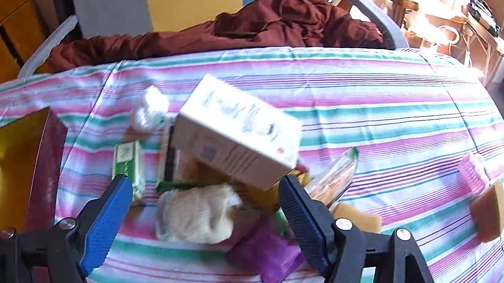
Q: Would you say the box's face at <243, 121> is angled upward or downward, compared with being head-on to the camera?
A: up
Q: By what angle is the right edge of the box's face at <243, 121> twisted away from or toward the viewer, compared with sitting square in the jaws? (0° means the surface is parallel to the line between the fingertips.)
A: 11 degrees away
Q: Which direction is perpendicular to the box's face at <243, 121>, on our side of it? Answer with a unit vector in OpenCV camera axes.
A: x=0.36, y=-0.49, z=-0.80
